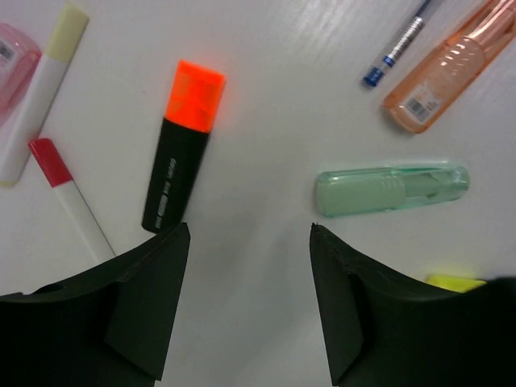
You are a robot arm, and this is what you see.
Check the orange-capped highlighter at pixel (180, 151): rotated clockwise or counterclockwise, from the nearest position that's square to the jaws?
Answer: Clockwise.
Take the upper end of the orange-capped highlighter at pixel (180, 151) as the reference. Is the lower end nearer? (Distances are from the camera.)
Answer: No.
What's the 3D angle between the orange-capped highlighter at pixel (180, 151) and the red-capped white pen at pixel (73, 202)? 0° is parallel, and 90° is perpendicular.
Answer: 38 deg.
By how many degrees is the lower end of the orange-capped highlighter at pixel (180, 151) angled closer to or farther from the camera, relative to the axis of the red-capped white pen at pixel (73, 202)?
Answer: 10 deg farther from the camera.
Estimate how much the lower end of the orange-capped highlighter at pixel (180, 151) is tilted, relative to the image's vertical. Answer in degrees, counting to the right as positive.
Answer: -16
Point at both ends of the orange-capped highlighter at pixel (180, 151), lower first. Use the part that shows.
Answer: (157, 233) and (204, 68)
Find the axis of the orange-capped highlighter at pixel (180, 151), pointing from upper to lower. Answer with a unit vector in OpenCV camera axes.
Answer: (-0.34, 0.88, 0.32)
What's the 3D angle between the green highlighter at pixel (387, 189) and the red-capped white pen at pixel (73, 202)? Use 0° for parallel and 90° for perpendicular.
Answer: 80 deg.
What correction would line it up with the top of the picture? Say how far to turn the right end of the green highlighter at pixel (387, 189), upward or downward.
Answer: Turn it 7 deg downward.
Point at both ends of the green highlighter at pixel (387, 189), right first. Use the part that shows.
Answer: (469, 179) and (316, 198)
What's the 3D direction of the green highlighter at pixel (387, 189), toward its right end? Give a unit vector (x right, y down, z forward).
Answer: (0.99, -0.12, -0.12)
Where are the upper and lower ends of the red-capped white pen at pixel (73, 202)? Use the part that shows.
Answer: (38, 138) and (105, 261)
